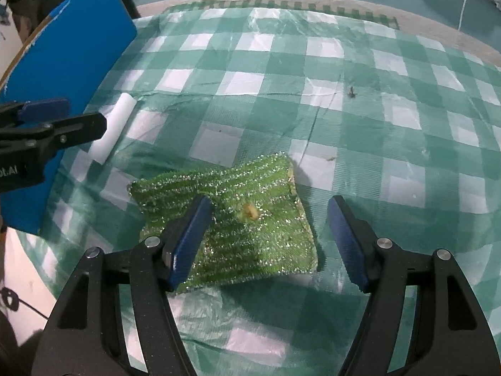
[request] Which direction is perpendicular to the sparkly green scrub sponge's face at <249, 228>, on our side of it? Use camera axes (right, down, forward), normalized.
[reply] [-0.17, -0.21, -0.96]
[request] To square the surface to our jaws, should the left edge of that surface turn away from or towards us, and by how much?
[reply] turn it 6 degrees towards us
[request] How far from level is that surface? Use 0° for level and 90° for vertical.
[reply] 3 degrees
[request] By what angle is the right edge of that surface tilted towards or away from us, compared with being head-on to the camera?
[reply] 10 degrees towards us
